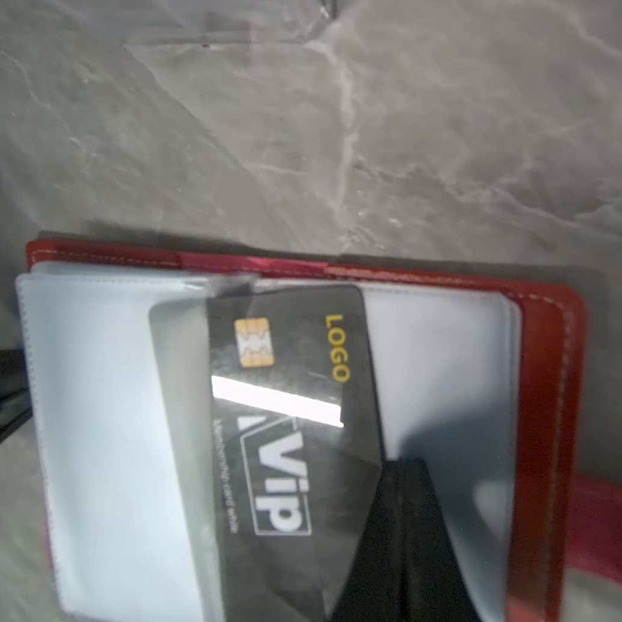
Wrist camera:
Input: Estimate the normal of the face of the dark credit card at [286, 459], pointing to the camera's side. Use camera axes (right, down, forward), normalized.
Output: x=-0.35, y=0.26, z=-0.90
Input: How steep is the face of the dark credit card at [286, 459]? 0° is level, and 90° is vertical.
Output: 7 degrees.
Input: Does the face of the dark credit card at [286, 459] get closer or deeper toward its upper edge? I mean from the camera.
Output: Closer.
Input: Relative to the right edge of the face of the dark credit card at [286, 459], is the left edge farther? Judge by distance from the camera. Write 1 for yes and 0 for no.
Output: 1
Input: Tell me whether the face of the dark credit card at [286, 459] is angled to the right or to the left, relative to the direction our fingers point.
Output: To the left.
